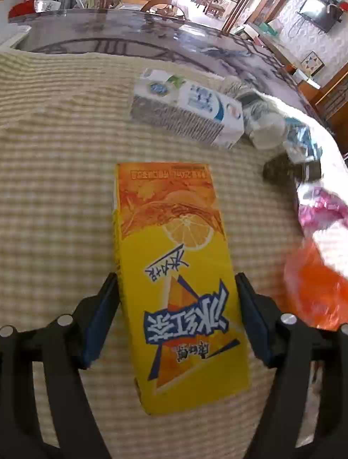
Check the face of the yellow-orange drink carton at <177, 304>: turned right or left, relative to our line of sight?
Right
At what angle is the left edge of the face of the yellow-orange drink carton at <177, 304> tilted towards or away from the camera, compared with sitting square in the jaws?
Towards by 12 degrees
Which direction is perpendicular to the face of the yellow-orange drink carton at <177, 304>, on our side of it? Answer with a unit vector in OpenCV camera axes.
x=0.21, y=-0.34, z=-0.92
